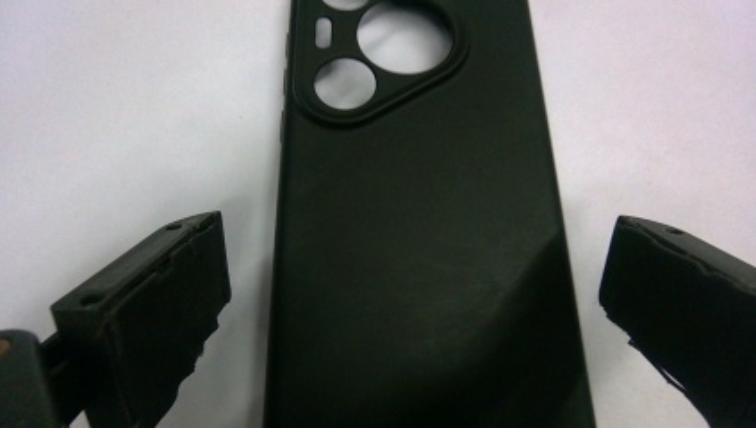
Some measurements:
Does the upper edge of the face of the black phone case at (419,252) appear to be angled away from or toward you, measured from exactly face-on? Away
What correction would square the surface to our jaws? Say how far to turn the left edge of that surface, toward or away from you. Turn it away from me by 2 degrees
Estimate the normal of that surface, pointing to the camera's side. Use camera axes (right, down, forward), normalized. x=0.04, y=-0.29, z=-0.96
